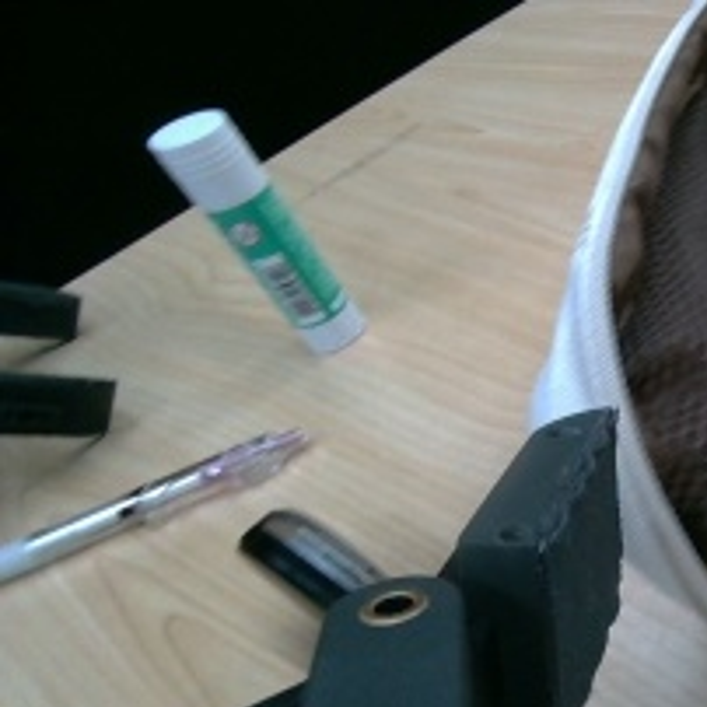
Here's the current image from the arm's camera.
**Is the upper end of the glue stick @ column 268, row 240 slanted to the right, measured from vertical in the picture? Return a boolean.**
False

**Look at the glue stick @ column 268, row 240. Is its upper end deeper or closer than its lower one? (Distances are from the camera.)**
Closer.

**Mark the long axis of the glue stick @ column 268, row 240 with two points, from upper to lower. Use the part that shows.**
column 180, row 118 and column 345, row 346

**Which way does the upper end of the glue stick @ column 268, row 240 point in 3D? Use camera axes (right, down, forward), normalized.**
[-0.46, -0.72, -0.53]

